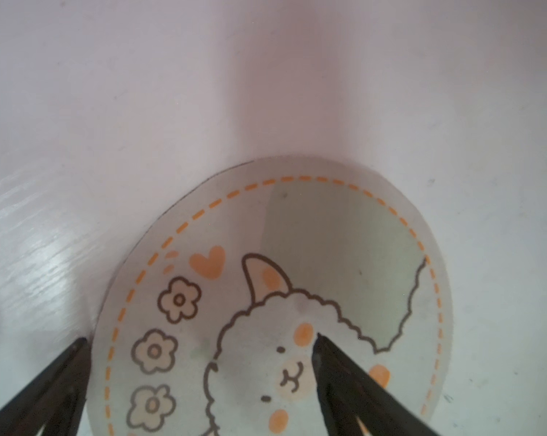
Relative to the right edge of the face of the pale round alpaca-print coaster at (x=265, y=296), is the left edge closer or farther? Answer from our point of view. closer
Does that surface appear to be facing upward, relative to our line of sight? no
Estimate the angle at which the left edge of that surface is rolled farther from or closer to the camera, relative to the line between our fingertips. closer by 10 deg
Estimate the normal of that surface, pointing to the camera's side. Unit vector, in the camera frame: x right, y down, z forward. (0.45, 0.12, -0.88)
